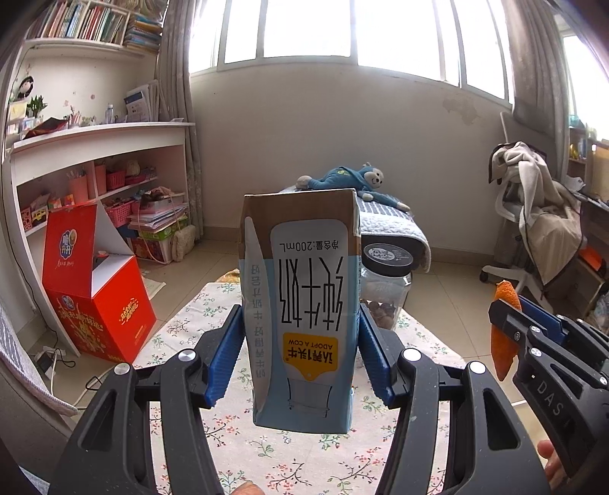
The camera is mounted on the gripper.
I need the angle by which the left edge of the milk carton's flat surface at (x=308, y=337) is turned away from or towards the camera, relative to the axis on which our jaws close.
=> 12 deg away
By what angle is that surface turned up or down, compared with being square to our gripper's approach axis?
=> 18 deg up
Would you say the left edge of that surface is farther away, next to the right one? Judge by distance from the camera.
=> yes
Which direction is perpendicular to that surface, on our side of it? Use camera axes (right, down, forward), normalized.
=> [-0.18, -0.06, -0.98]
